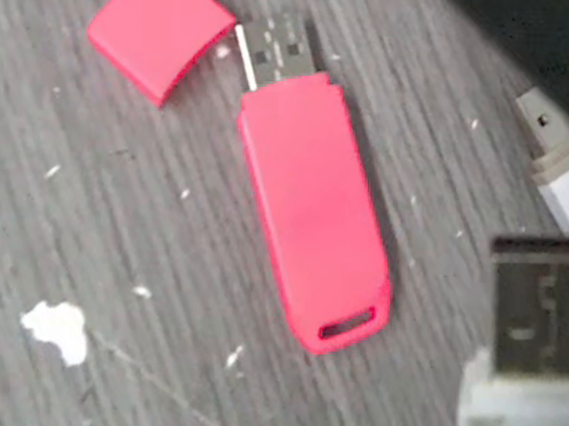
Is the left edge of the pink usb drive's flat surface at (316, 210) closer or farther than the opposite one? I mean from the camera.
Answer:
Closer
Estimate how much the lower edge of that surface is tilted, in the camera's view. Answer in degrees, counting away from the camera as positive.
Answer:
-4
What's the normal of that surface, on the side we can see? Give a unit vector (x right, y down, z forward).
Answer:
[0.13, -0.07, -0.99]
